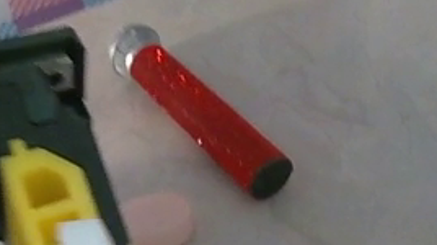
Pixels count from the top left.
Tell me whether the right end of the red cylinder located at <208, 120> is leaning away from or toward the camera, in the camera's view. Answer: Toward
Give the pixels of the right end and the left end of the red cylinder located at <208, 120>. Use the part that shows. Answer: <280, 188> and <135, 53>
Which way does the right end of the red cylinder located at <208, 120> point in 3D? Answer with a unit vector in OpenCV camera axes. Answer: x=0.57, y=0.53, z=-0.63
